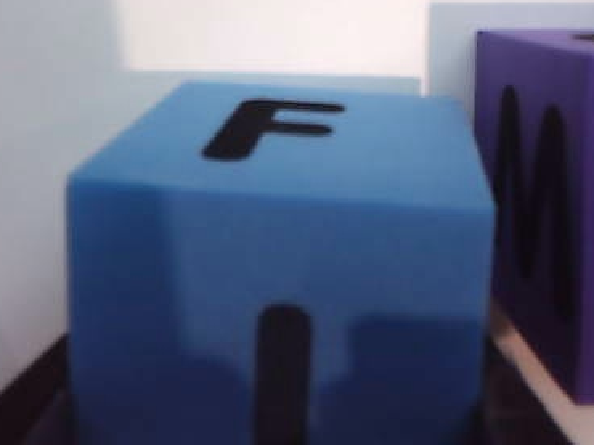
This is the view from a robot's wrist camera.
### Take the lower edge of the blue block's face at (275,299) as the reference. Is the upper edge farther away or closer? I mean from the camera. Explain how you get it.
Normal (right, down, forward): [-0.07, 0.38, -0.92]
Result: Closer.

